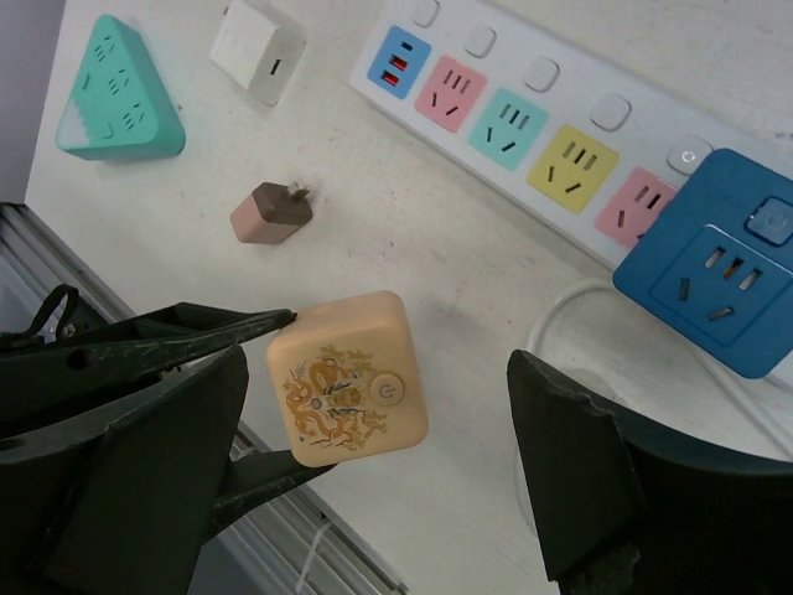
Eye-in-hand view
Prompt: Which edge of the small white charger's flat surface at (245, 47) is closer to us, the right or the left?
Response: the right edge

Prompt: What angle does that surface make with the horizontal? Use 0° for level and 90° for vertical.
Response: 1 degree

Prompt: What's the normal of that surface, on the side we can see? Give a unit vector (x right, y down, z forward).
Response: [-0.50, 0.05, -0.86]

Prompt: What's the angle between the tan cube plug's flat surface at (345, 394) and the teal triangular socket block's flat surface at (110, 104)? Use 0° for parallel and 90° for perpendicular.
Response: 27 degrees

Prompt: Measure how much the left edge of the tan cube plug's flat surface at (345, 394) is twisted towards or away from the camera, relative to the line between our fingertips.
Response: towards the camera by 1 degree

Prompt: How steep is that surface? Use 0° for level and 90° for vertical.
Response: 34 degrees

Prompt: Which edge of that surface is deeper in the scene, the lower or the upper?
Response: the lower edge

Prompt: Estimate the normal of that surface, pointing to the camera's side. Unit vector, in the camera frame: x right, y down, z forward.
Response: [0.02, 0.20, -0.98]

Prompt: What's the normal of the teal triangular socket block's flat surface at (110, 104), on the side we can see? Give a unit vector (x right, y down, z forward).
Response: [-0.36, -0.07, -0.93]

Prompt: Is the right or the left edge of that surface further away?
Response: the left edge

